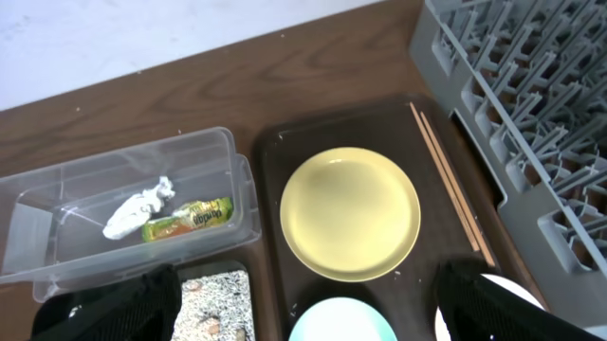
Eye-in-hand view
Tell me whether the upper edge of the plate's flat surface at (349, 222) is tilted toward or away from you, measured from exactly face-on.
Away
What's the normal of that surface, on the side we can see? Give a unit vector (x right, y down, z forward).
x=-0.11, y=-0.41, z=-0.91
